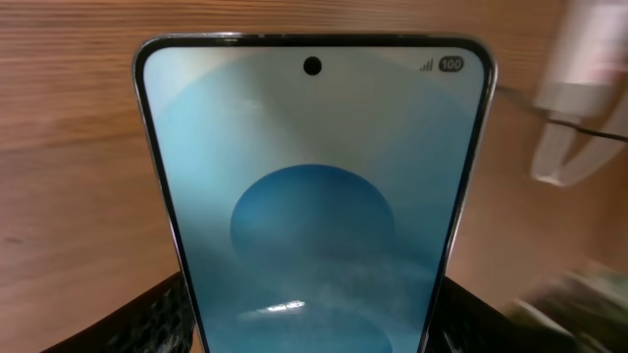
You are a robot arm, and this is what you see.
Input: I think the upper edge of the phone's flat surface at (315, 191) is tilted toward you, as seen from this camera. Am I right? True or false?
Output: True.
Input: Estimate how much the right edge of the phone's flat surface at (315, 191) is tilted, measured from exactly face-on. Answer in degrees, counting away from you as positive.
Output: 1
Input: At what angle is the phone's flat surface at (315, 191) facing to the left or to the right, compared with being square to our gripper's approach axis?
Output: Right by 1°.
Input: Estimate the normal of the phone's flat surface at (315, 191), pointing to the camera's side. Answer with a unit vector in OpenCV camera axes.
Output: x=0.00, y=0.44, z=-0.90
